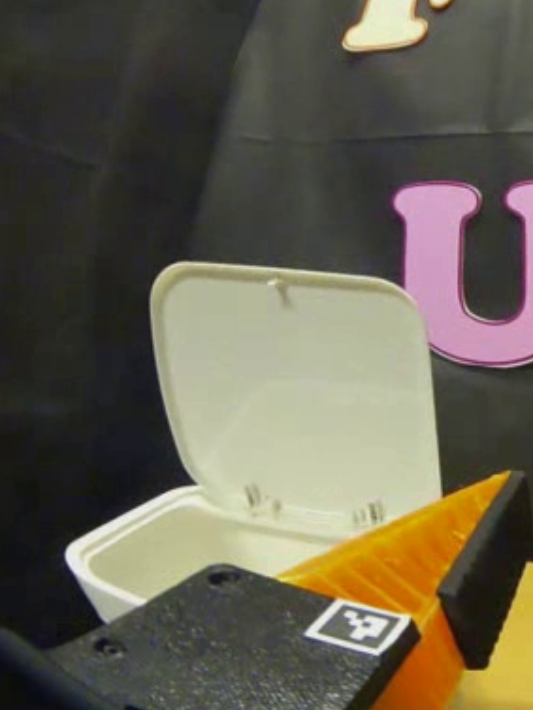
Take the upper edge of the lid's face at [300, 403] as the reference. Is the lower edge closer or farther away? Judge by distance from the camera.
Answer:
Farther away
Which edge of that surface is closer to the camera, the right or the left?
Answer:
Right
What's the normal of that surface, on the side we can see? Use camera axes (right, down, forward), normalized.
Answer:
[-0.41, 0.27, -0.87]
